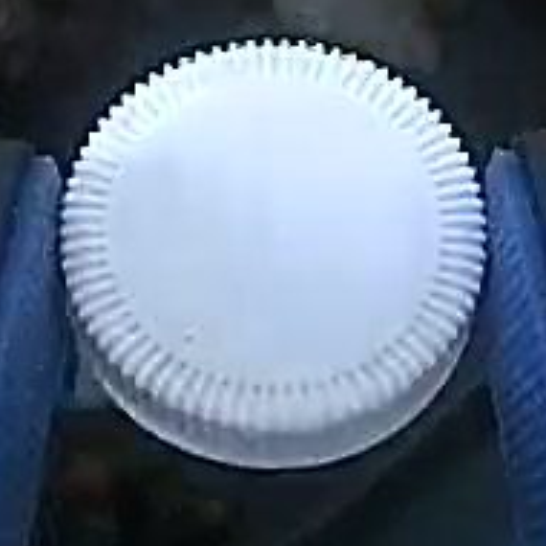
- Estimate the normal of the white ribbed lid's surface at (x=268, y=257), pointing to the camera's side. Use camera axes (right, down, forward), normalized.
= [-0.01, -0.28, -0.96]
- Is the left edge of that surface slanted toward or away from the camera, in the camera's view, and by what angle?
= away by 1°
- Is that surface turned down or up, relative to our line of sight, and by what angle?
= up by 17°
